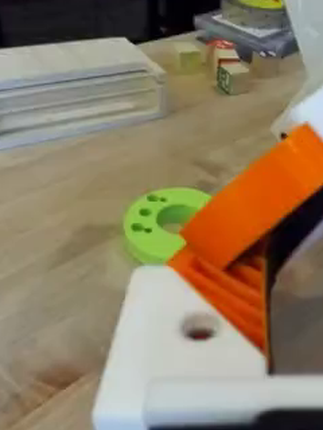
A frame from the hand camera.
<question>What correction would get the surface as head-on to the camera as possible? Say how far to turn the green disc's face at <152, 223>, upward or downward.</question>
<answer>turn it 46° down</answer>
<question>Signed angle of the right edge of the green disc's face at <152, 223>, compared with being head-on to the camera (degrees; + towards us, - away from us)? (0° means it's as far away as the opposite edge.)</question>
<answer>-2</answer>
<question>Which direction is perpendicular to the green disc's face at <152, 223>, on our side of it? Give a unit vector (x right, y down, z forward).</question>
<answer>[0.04, -0.73, -0.68]</answer>
